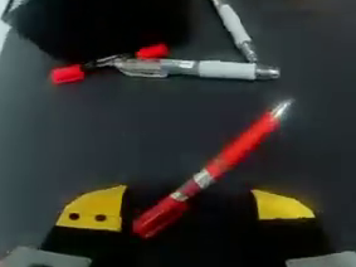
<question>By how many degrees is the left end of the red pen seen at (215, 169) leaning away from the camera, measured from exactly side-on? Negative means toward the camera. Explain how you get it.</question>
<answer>Ends: left (135, 233); right (289, 98)
Axis, right to left (right, down, forward): [-0.72, 0.67, 0.20]
Result: 13</answer>
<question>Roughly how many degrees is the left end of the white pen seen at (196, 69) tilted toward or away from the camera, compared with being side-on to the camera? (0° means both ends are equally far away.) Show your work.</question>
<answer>Ends: left (112, 66); right (280, 71)
Axis, right to left (right, down, forward): [-0.87, -0.14, 0.47]
Result: 28° away</answer>
